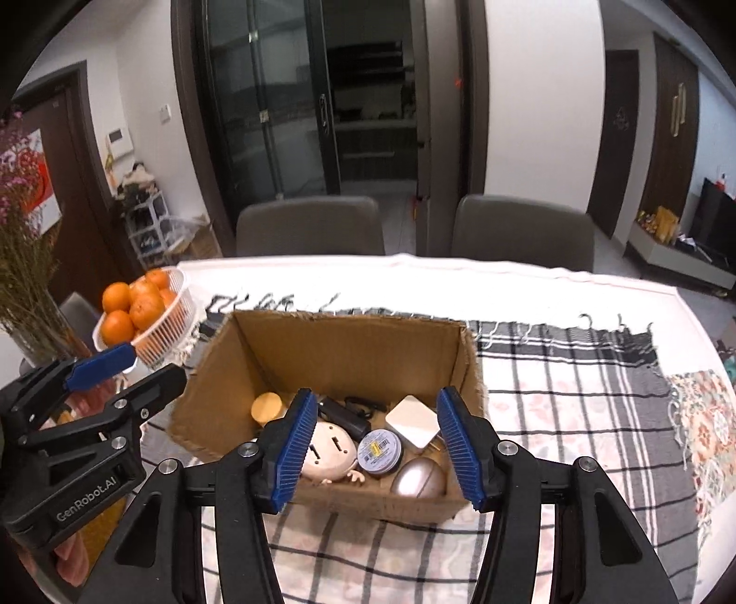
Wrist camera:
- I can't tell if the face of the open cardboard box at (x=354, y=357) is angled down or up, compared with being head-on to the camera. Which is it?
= down
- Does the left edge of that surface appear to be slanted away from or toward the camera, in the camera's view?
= away from the camera
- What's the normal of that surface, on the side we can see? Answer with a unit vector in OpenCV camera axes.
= (-0.16, 0.64, -0.75)
